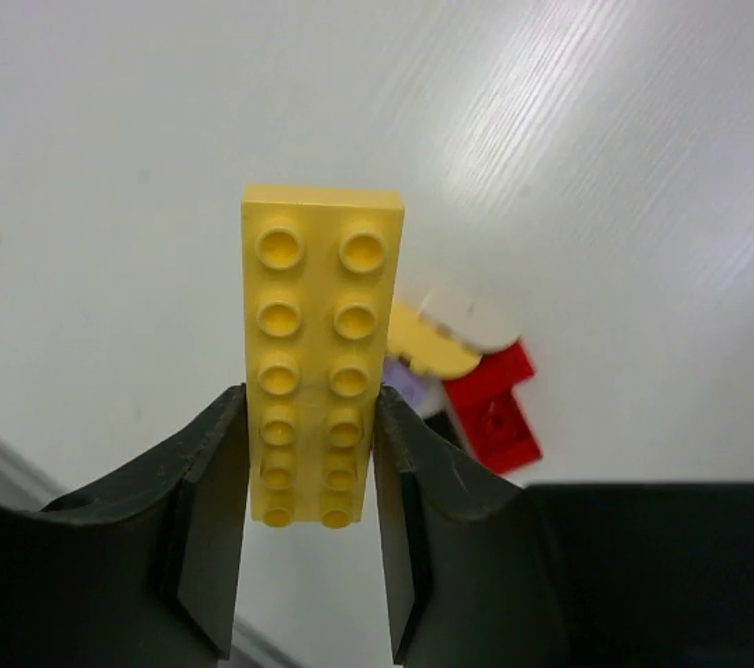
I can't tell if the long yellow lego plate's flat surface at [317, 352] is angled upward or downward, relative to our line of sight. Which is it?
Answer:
Down
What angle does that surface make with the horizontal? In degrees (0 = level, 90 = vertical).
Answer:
31 deg
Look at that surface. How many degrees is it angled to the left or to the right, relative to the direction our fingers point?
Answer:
2 deg right
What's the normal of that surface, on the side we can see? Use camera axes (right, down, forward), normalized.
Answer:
x=0.11, y=0.52, z=-0.84
